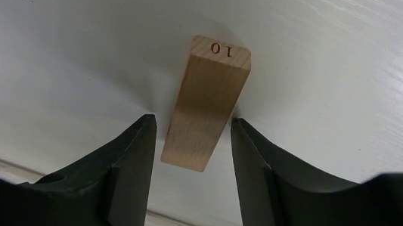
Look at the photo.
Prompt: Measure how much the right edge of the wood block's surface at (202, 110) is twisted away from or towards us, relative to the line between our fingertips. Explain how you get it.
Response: Normal (right, down, forward): (-0.09, 0.70, -0.70)
Line between the fingertips: (1.00, -0.01, 0.02)
Result: Towards us by 7°.

